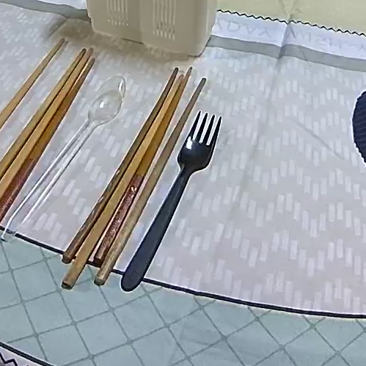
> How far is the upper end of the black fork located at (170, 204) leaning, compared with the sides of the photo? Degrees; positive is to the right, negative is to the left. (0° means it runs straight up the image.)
27
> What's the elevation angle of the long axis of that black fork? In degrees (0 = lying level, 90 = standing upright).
1 deg
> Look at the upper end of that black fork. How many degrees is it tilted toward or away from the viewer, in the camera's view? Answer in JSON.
{"direction": "away", "degrees": 31}
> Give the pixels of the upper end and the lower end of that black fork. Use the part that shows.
(213, 115) and (125, 290)
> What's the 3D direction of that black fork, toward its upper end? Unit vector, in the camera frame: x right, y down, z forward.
[0.35, -0.76, 0.54]
